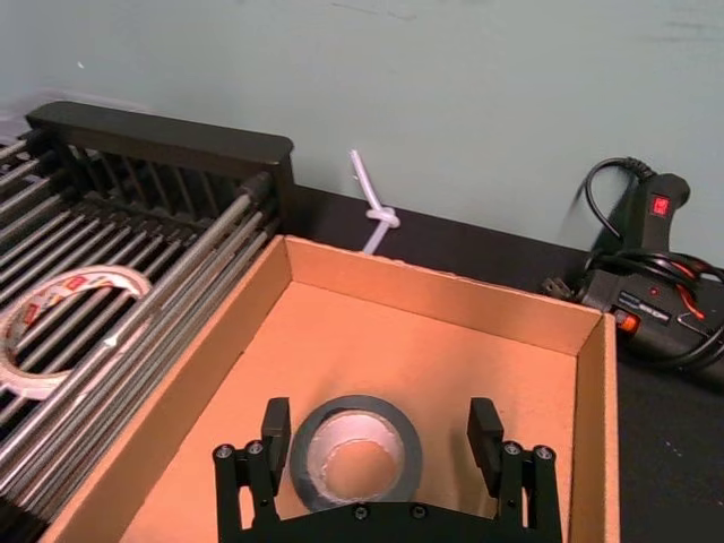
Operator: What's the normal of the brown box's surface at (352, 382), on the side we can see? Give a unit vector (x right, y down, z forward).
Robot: x=-0.04, y=-0.71, z=-0.70
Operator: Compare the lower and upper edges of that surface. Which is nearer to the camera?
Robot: lower
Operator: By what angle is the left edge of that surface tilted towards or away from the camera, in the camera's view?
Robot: away by 4 degrees
